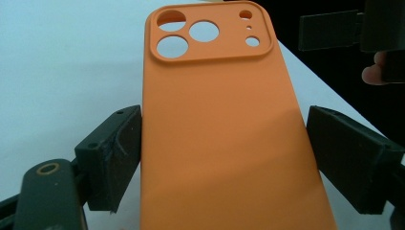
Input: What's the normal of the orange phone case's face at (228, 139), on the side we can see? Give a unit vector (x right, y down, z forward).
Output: [0.01, -0.37, -0.93]
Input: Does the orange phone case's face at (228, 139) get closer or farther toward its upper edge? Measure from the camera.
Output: farther
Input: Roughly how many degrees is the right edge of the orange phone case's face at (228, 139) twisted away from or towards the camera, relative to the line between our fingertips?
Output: 1 degree away
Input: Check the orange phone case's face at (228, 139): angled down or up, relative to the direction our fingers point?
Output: up
